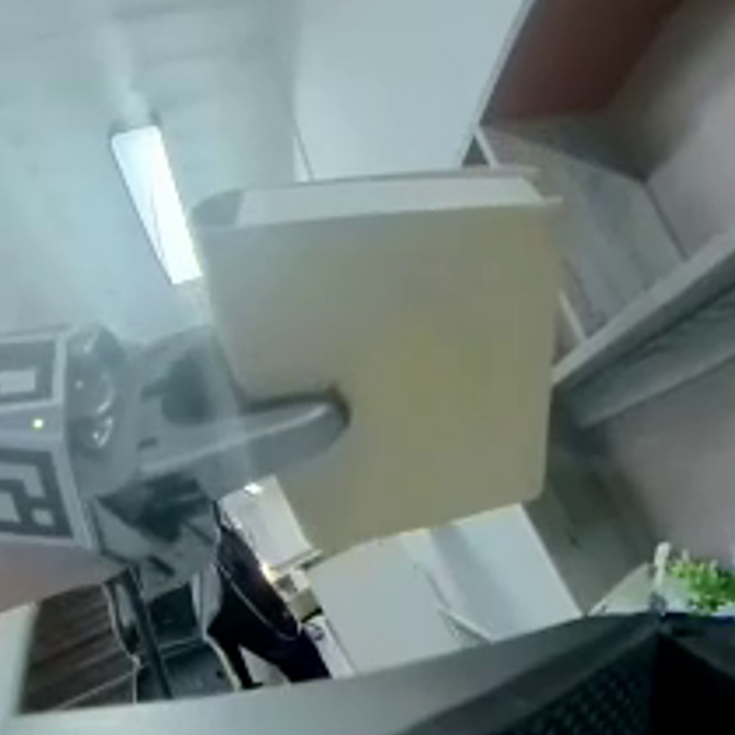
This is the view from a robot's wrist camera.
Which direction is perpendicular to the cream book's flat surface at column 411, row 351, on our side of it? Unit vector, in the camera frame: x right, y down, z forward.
(0.01, 0.58, -0.82)
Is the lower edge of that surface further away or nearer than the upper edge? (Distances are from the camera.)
Further away
